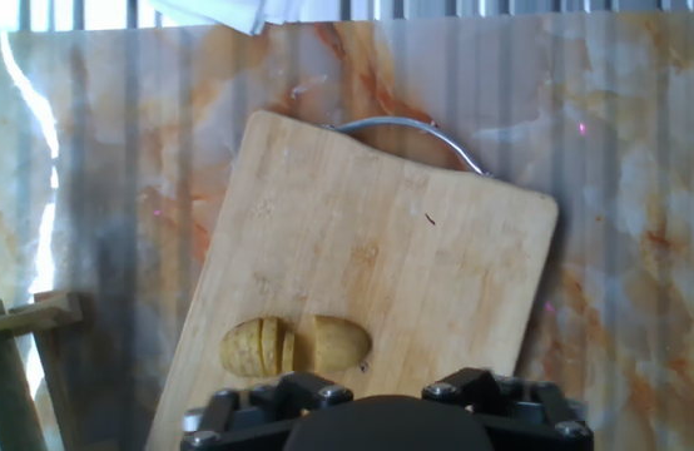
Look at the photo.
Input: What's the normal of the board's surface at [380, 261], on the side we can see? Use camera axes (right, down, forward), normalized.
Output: [-0.08, -0.01, -1.00]
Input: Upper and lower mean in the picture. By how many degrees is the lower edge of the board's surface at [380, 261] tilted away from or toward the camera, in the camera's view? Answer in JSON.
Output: {"direction": "away", "degrees": 3}
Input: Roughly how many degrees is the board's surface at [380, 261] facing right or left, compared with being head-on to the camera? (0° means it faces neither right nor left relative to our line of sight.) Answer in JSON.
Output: {"direction": "left", "degrees": 1}
